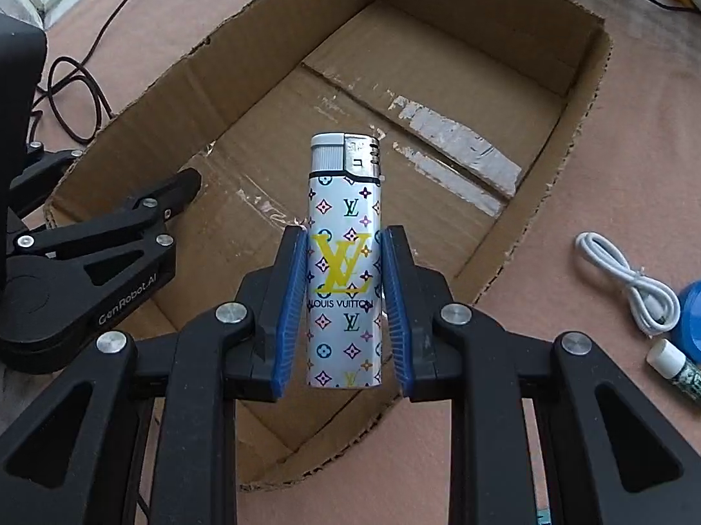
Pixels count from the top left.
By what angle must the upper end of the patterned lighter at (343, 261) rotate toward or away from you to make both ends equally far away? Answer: turn it 5 degrees toward me
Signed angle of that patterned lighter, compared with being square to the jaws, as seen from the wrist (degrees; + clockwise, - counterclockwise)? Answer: -1
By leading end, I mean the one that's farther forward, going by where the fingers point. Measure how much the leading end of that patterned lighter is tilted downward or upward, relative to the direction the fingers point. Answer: 52 degrees upward
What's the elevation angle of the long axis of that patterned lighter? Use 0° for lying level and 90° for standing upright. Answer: 8 degrees
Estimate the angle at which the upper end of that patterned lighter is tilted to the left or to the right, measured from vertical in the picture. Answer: 0 degrees
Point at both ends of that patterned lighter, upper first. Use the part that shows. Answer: (342, 133) and (344, 388)
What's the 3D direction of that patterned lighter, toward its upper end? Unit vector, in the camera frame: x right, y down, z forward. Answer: [-0.01, -1.00, 0.08]
